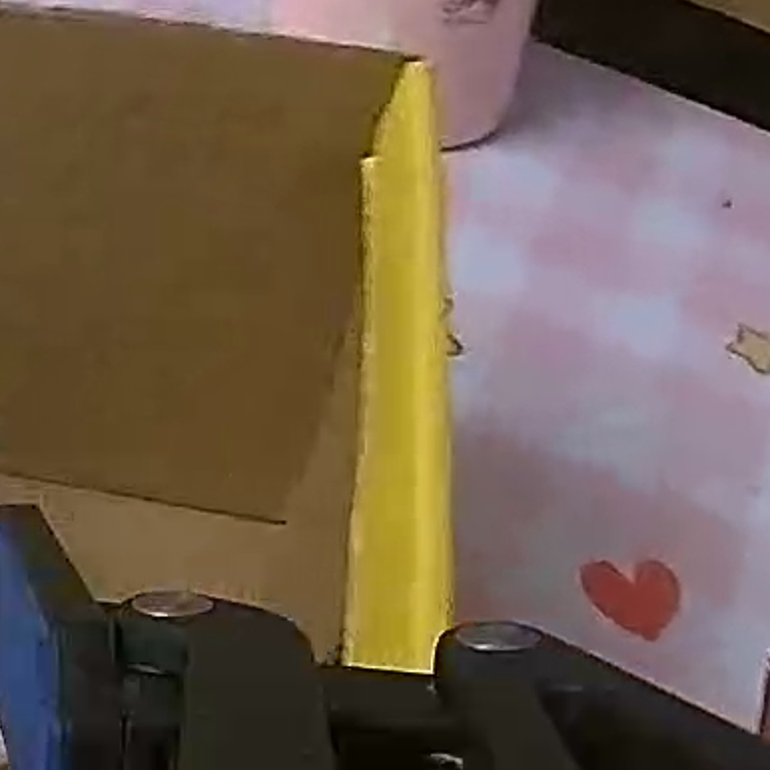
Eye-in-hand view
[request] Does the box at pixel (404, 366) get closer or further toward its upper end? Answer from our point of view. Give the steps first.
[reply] Ends: upper (399, 62); lower (393, 669)
Axis, lower to upper (right, down, forward): [0.01, -0.67, 0.74]
Result: Further.
